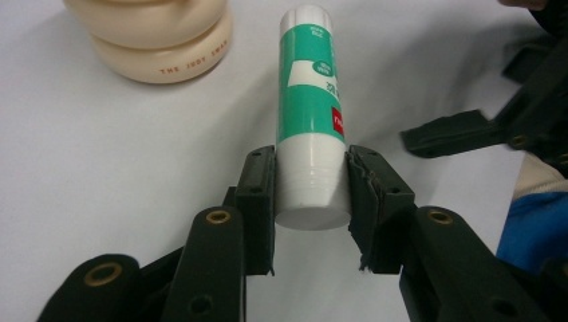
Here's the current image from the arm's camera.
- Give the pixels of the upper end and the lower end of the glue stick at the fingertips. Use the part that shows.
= (306, 5) and (313, 230)
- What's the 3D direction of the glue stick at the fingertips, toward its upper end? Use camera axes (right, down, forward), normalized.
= [0.01, -0.90, 0.44]
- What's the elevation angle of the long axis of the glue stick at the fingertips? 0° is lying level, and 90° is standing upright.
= 1°.
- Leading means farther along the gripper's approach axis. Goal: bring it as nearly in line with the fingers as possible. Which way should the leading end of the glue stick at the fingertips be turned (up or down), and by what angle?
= Turn it 47° down.
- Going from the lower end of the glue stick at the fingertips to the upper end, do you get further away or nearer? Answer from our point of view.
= Further away.
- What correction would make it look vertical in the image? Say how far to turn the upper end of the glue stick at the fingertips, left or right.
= Turn it 2° right.
